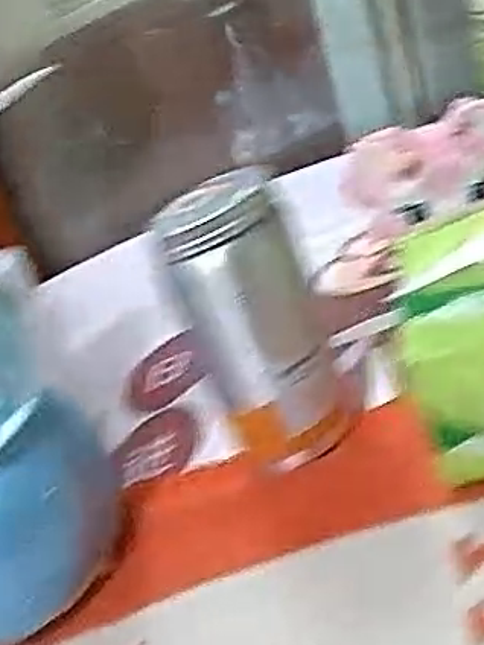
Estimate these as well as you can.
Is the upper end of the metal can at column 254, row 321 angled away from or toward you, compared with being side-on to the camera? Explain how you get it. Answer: Ends: upper column 206, row 182; lower column 309, row 459
Axis, lower to upper (right, down, forward): x=-0.39, y=-0.87, z=-0.31
Result: Toward me
